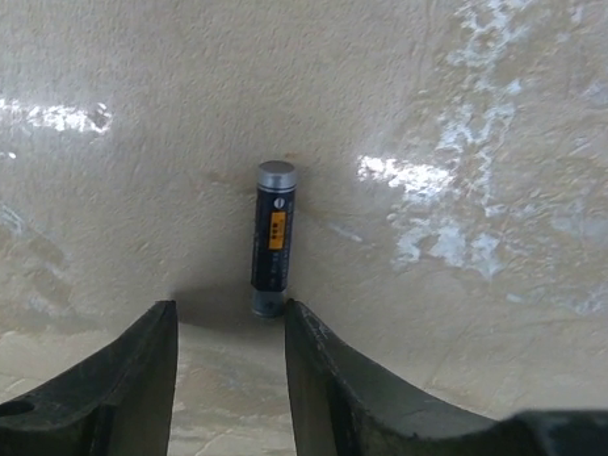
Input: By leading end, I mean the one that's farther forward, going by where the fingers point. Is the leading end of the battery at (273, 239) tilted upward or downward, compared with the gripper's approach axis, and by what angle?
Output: upward by 74 deg
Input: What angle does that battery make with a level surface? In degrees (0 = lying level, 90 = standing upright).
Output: 5 deg
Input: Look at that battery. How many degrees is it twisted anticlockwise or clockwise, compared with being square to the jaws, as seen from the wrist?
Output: clockwise by 1 deg
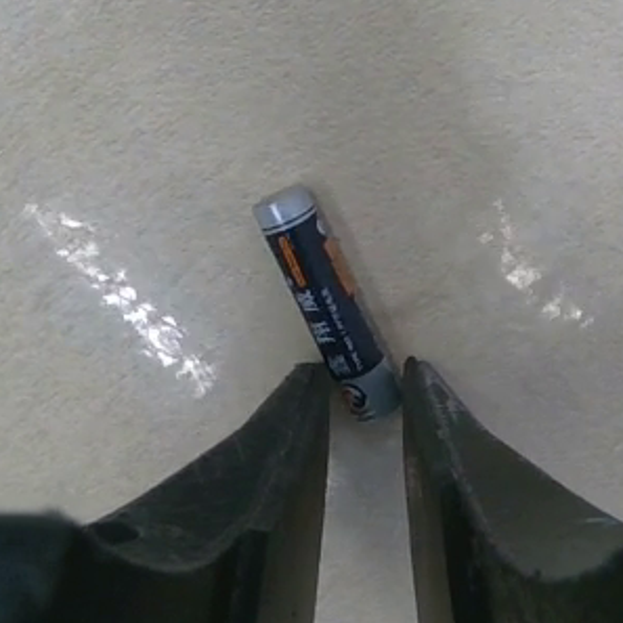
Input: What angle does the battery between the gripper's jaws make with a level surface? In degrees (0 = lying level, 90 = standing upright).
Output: 3 deg
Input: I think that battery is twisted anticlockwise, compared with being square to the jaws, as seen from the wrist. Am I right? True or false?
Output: true
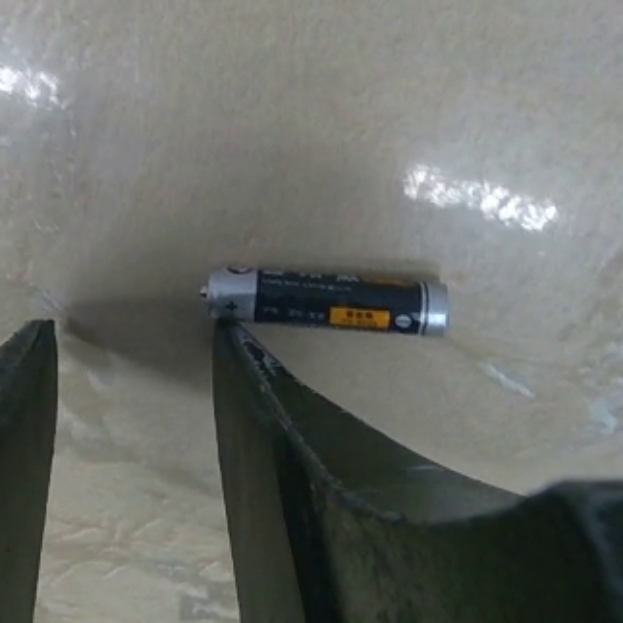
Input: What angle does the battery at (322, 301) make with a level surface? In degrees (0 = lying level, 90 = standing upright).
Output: 3 deg
